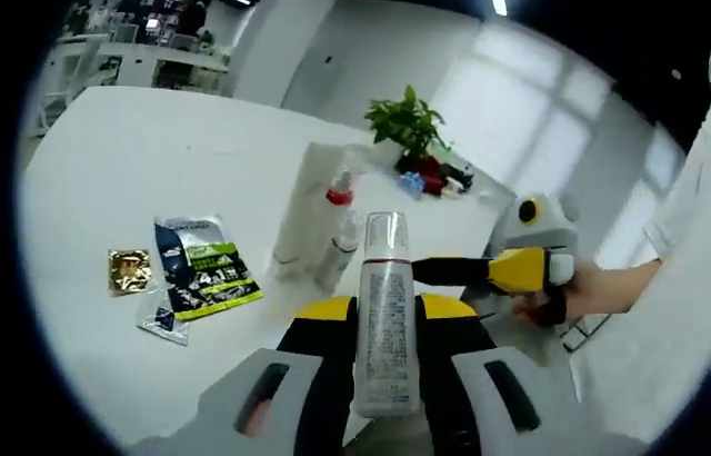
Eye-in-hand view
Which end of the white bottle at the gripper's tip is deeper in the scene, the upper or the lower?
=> The upper end
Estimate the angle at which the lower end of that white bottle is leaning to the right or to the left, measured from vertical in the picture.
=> To the left by 2 degrees
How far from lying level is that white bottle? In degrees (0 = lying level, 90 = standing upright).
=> 23 degrees
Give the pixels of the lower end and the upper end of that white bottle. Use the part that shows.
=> (x=382, y=418) and (x=387, y=212)
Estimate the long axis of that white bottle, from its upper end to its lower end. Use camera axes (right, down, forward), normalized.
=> (-0.10, 0.82, -0.56)
